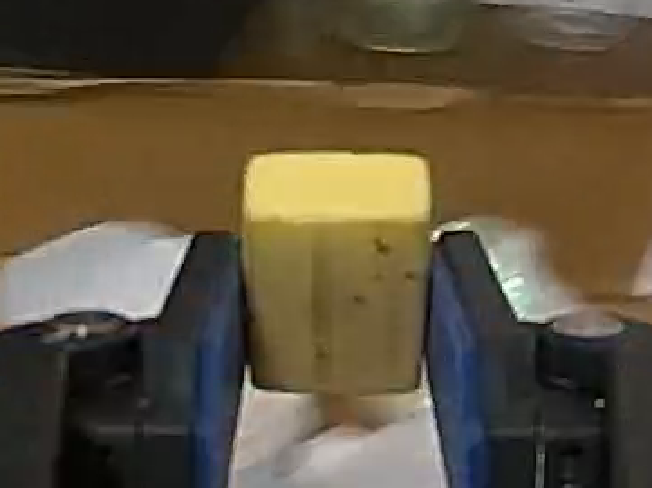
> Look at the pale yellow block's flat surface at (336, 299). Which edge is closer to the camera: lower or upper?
Upper
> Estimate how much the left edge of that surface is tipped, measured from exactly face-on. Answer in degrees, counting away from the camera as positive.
-2
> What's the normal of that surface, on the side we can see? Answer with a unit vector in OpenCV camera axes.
(0.02, 0.45, -0.89)
